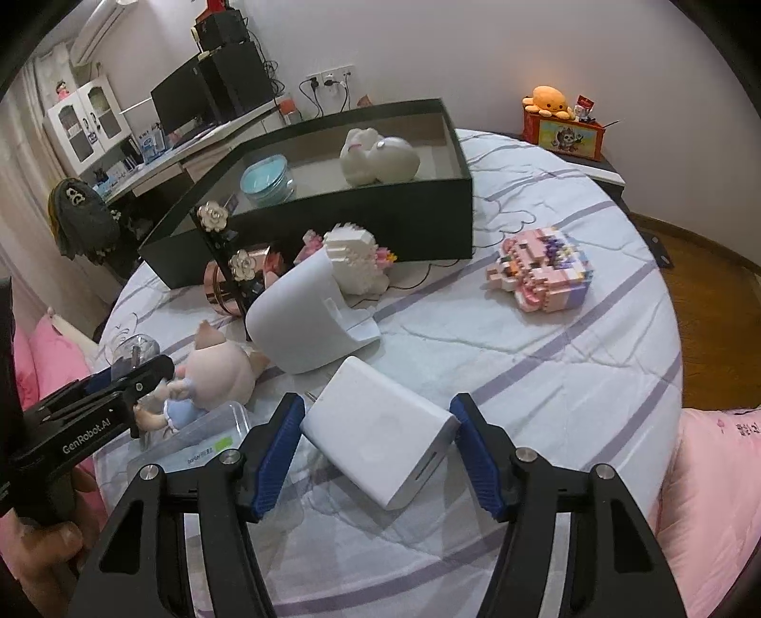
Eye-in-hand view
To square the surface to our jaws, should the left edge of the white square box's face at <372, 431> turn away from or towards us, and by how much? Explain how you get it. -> Normal (right, down, forward): [-0.33, -0.54, -0.78]
Line between the fingertips: [1.00, 0.00, 0.02]
Result: turn it towards us by 20°
